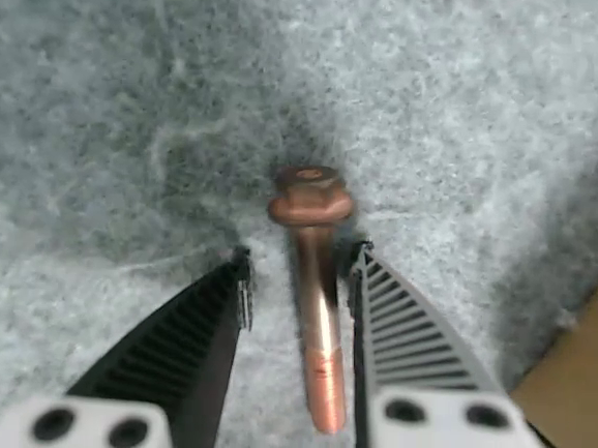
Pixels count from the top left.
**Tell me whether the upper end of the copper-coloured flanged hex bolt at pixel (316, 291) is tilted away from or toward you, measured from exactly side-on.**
Toward.

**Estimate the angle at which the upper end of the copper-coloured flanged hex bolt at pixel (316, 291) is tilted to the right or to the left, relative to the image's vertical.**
Left by 5 degrees.

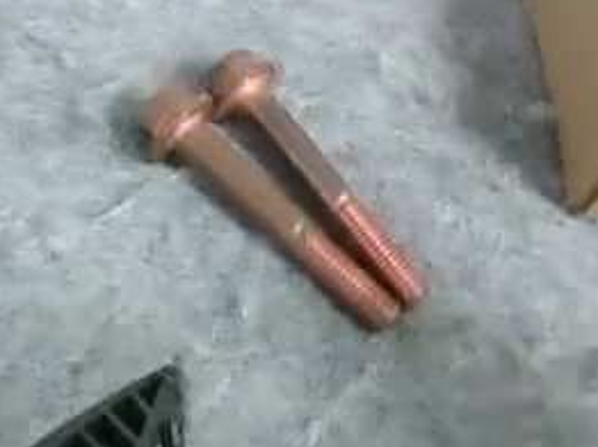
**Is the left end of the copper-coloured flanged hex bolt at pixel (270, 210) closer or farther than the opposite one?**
Farther.

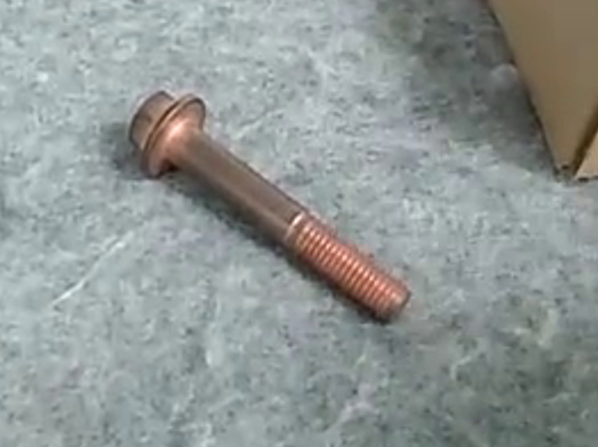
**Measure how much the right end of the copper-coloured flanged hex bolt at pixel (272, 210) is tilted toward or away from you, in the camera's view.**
Toward by 20 degrees.

